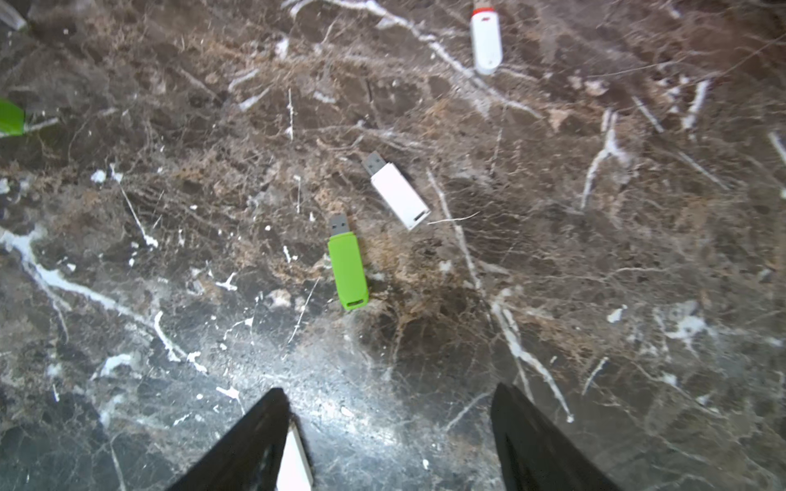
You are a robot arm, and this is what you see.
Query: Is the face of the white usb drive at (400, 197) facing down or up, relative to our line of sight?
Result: Up.
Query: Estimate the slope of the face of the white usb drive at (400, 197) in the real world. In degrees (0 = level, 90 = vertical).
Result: 1 deg.
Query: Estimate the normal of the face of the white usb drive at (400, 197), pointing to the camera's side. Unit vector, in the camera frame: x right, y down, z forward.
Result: [0.01, -0.11, -0.99]
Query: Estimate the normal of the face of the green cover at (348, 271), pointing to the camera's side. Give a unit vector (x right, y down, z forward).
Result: [0.01, -0.10, -0.99]
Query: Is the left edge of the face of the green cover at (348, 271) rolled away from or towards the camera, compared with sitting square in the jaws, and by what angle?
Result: 0 deg.
